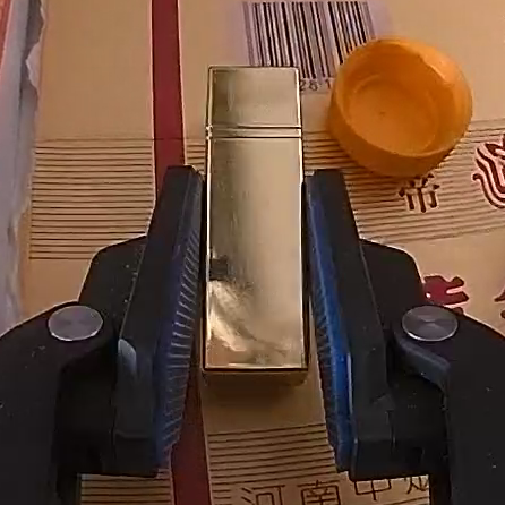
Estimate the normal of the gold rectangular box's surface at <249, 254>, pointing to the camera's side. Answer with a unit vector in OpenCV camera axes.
[-0.02, -0.21, -0.98]

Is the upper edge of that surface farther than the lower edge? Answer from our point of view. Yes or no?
yes

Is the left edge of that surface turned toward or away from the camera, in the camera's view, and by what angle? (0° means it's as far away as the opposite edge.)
2 degrees away from the camera

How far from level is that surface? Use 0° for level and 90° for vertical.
13 degrees

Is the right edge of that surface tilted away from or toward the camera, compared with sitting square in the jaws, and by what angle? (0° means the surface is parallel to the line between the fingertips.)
2 degrees toward the camera

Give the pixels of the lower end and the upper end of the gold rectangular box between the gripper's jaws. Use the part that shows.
<257, 379> and <253, 67>

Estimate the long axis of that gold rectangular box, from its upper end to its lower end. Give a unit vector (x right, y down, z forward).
[0.01, 0.98, -0.21]

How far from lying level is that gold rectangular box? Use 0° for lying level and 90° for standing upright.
12 degrees

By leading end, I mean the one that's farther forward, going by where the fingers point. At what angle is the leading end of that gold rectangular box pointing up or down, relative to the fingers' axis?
42 degrees up

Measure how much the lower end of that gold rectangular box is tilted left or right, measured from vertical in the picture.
1 degree right

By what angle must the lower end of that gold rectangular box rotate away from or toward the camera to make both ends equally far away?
turn it 15 degrees away from the camera

